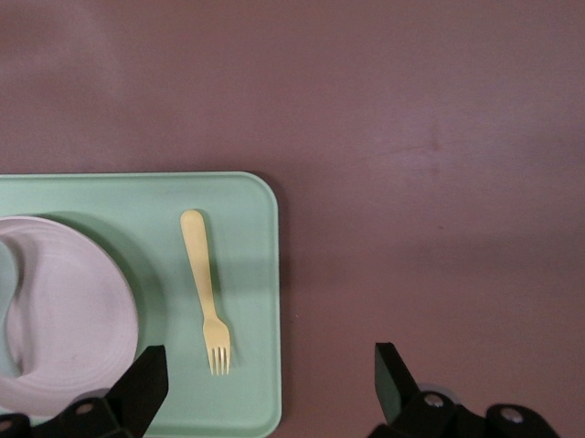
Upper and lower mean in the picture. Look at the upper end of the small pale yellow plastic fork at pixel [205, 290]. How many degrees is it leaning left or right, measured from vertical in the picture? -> 12 deg left
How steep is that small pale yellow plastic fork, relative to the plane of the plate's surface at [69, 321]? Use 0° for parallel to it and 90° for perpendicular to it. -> 1 deg
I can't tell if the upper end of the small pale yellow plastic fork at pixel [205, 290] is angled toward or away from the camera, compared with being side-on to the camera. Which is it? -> toward
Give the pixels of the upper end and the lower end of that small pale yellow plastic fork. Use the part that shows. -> [189, 210] and [223, 374]
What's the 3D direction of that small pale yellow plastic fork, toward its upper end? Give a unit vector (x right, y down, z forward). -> (-0.16, -0.98, -0.14)
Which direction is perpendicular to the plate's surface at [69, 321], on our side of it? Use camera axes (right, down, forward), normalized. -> (-0.02, 0.16, -0.99)
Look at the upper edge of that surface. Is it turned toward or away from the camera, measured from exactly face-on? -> toward
